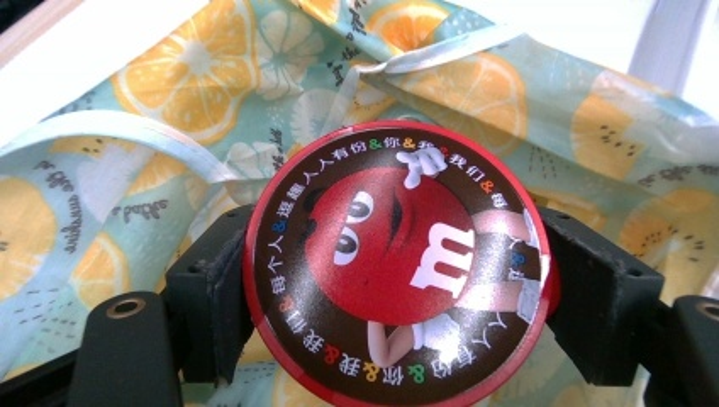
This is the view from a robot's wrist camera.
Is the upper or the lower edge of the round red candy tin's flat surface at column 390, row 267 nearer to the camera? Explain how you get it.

Normal (right, down, forward): x=-0.04, y=-0.33, z=-0.94
Result: the lower edge

